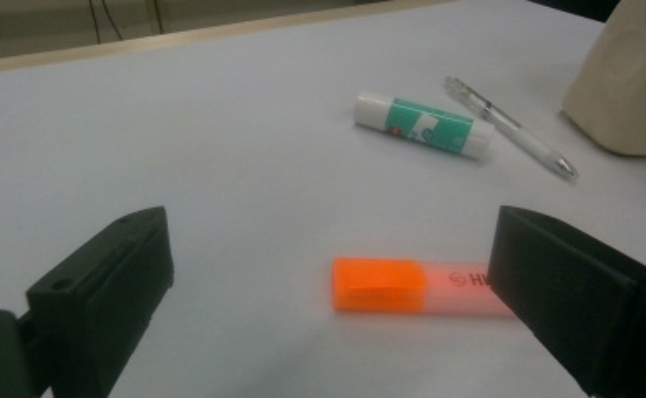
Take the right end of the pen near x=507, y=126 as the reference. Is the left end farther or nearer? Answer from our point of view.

farther

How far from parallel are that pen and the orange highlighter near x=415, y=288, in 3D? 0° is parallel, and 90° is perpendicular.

70°

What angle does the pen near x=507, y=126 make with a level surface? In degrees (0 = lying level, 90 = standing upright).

0°

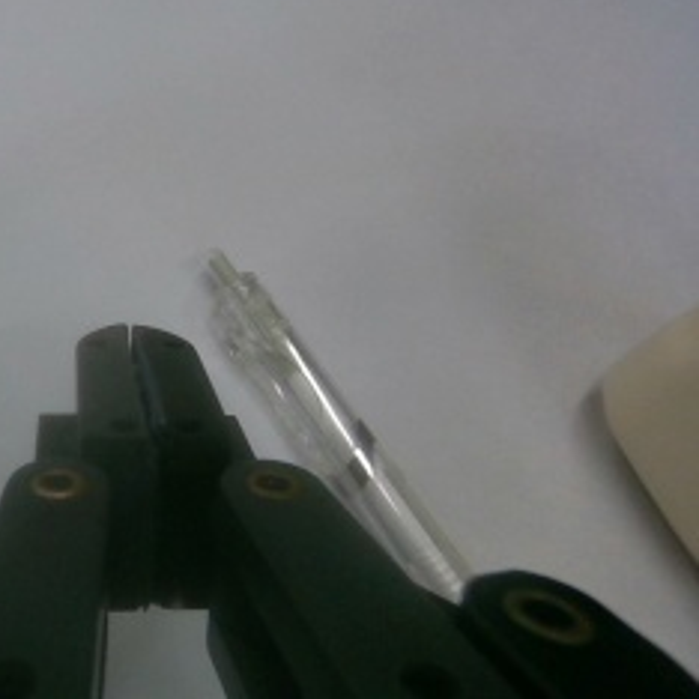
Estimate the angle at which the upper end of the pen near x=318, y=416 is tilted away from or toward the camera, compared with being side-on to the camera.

11° away

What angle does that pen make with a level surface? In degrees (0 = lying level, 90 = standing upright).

0°

